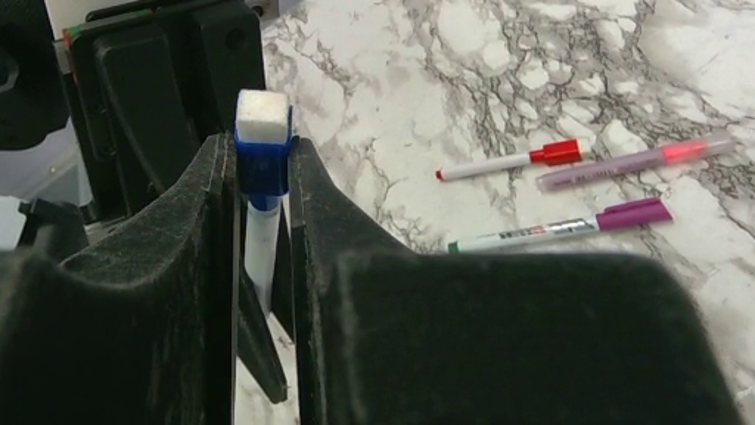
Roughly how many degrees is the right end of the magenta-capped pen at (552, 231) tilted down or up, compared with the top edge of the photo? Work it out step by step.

Ends: right (669, 209); left (448, 250)
Result: 10° up

